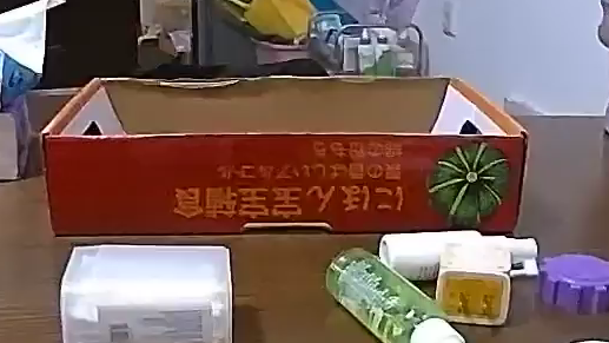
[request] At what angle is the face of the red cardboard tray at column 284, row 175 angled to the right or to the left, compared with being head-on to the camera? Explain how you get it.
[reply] Normal (right, down, forward): [0.06, 0.32, -0.95]
Result: 3° right
